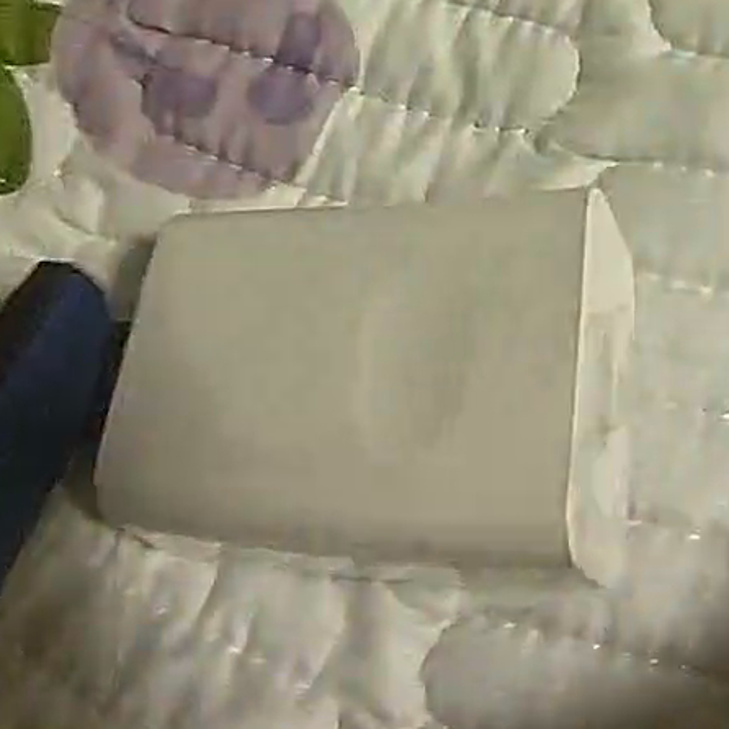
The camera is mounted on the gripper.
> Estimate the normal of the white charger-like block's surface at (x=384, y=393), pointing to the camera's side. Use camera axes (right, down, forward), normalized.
x=-0.31, y=-0.25, z=-0.92
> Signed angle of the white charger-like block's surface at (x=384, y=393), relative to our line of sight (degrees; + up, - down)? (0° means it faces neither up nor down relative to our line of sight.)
13
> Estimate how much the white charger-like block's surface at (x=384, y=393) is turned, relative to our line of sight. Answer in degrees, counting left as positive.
17
